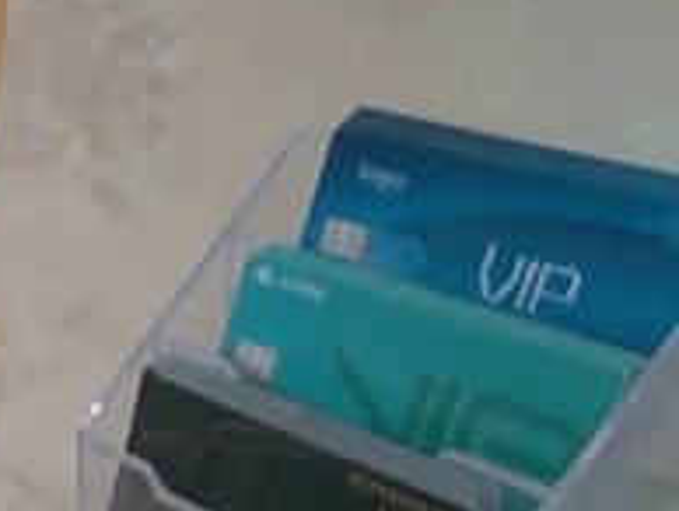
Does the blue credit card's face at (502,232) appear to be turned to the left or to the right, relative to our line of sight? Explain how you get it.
Normal (right, down, forward): [-0.50, -0.01, -0.87]
Result: To the left
